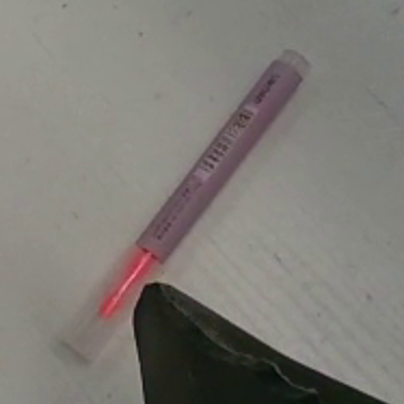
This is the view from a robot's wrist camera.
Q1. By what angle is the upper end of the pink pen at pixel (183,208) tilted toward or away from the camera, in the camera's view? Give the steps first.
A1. Ends: upper (300,55); lower (72,353)
Axis, lower to upper (right, down, forward): x=0.59, y=-0.80, z=0.14
Result: 7 deg away from the camera

